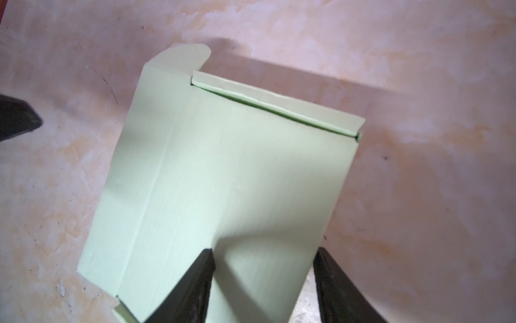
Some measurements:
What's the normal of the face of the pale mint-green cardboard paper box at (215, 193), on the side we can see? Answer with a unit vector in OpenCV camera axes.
(-0.33, -0.07, -0.94)
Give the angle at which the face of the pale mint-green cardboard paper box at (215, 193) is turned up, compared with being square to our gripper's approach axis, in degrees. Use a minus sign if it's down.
32
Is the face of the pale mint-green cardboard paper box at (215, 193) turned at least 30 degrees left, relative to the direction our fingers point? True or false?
False.
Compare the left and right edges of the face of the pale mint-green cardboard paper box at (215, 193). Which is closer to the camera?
Right.
